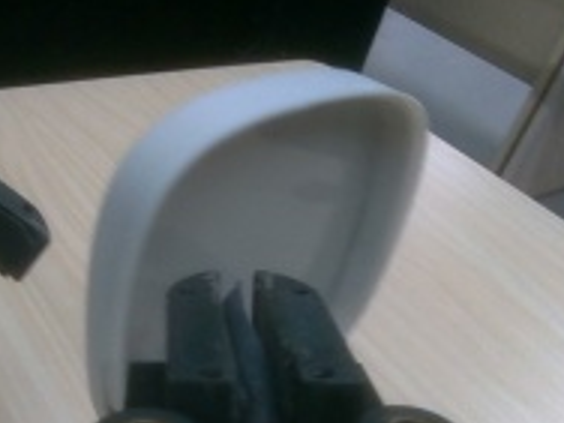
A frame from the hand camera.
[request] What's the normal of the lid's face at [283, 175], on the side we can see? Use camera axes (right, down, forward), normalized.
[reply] x=0.58, y=0.64, z=-0.50
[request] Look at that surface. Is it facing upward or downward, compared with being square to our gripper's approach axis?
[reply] Downward
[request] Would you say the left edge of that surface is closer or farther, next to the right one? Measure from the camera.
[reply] Closer
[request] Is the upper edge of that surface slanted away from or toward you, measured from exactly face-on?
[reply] Toward me
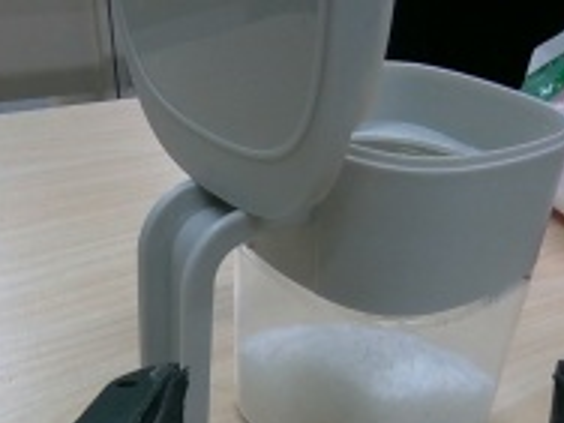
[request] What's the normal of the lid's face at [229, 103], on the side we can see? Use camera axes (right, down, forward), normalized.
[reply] x=-0.77, y=0.25, z=-0.59
